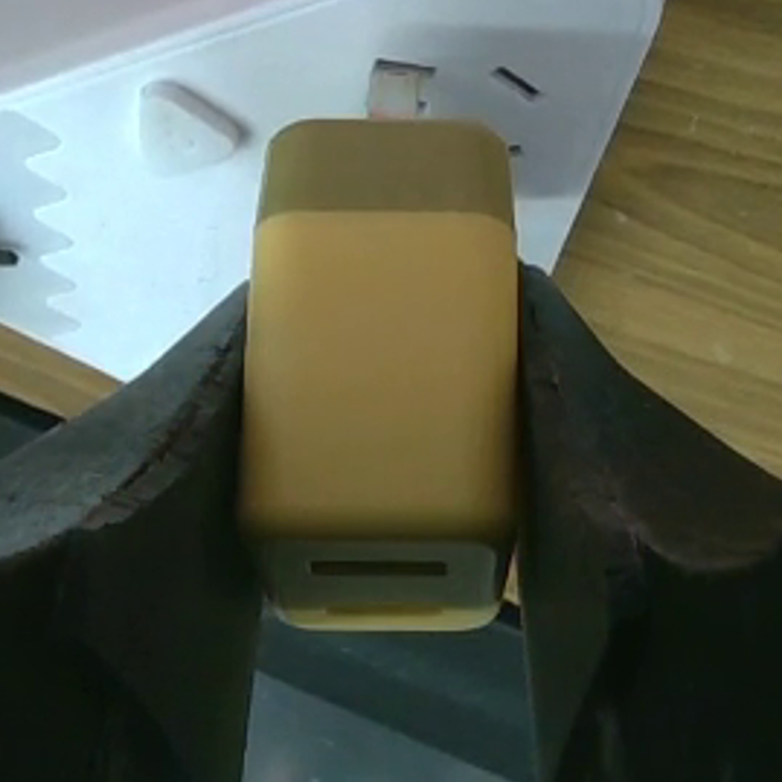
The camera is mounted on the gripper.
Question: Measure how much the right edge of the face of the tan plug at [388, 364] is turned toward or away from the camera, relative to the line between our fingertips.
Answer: 3° away from the camera.

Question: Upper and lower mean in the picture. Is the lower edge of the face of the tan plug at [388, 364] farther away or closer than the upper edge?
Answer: Closer.

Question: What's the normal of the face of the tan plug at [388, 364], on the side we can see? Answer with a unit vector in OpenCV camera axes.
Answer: (0.01, -0.31, -0.95)

